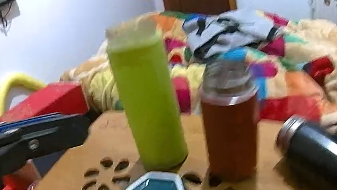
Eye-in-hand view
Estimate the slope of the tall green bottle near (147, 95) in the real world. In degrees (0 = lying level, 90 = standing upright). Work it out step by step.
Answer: Ends: upper (127, 21); lower (168, 169)
Axis, lower to upper (right, down, forward): [-0.20, -0.89, -0.42]
Up: [-0.20, -0.88, -0.44]
Result: 88 degrees.
